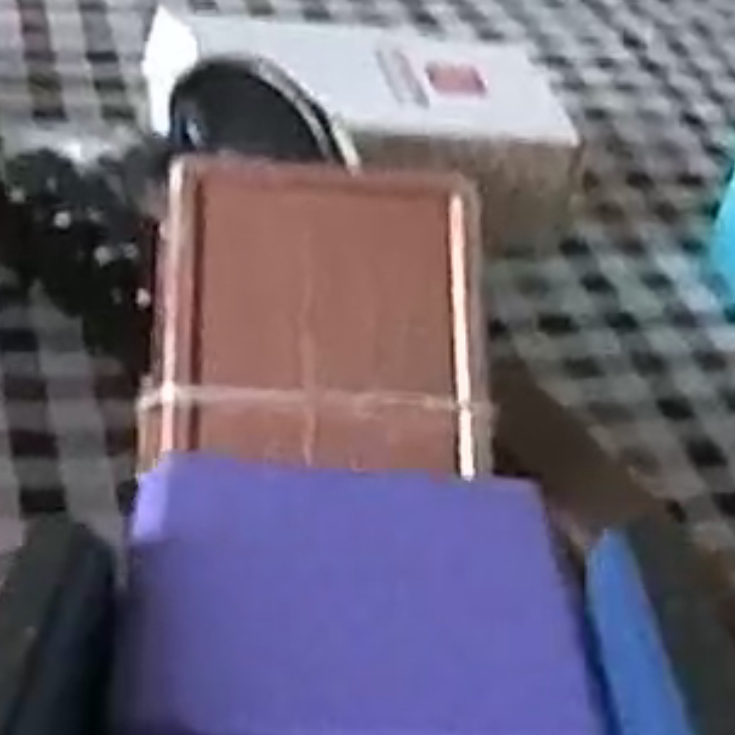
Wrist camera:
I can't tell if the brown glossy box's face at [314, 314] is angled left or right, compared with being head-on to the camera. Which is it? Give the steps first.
Normal (right, down, forward): [0.38, -0.23, -0.89]
Result: Right

